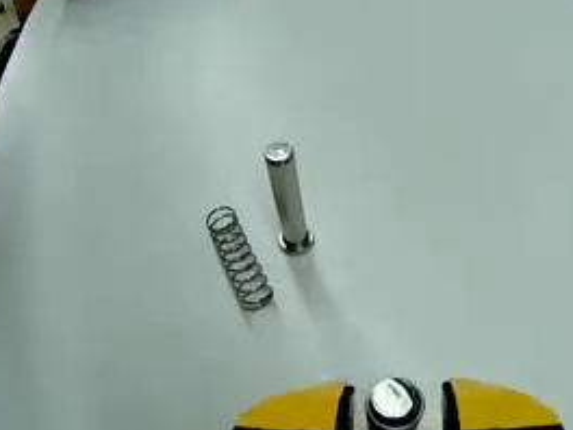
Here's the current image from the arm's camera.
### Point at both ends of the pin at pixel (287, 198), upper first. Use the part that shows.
(276, 142) and (299, 253)

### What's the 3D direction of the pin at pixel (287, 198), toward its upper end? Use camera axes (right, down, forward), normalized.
[-0.14, -0.63, -0.76]

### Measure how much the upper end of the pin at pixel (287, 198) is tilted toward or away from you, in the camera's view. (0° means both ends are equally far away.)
Toward by 49 deg.

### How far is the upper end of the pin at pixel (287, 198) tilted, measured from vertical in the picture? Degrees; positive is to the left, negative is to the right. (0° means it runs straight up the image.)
11

